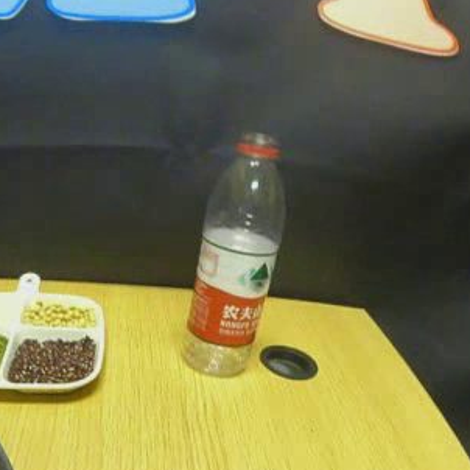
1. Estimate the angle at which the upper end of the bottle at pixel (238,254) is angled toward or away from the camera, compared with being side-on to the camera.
toward the camera by 7 deg
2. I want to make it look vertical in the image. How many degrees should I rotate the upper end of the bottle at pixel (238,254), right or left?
turn it left by 10 deg
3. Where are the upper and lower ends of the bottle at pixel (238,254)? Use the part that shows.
(257,133) and (213,374)
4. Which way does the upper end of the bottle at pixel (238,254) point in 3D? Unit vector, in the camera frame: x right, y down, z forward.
(0.17, -0.98, -0.07)
